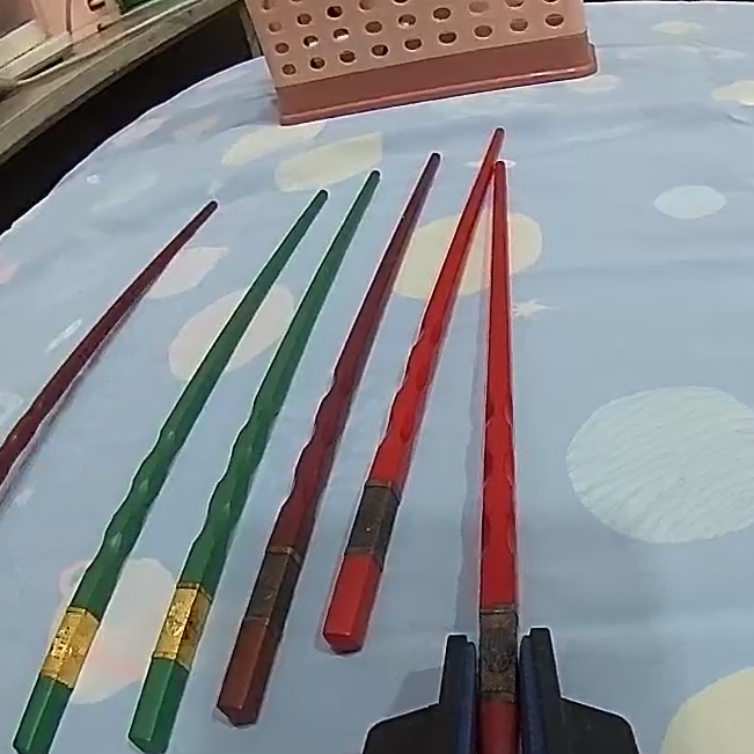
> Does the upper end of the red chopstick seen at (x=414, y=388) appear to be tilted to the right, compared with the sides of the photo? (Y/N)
Y
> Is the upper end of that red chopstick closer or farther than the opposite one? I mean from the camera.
farther
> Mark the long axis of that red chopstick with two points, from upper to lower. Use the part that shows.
(x=501, y=128) and (x=337, y=651)
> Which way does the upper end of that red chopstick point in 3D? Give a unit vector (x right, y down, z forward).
[0.24, -0.67, 0.70]
